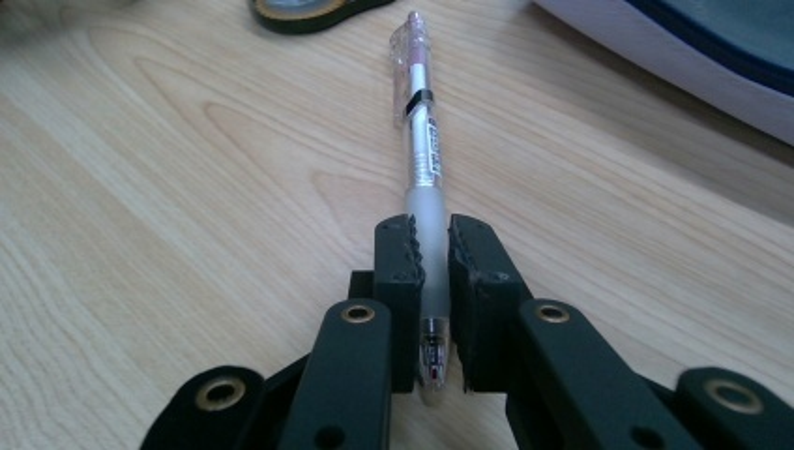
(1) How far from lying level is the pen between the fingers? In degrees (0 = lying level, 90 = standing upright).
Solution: 2 degrees.
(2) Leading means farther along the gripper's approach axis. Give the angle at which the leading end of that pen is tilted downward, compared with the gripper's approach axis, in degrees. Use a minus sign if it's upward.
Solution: -43
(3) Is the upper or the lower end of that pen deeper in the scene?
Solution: The upper end.
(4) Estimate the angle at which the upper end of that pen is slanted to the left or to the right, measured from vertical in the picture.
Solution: 6 degrees to the left.
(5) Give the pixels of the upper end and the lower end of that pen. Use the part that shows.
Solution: 405,13 and 446,390
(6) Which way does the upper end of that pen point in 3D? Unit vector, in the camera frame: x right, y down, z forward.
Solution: (-0.06, -0.86, 0.50)
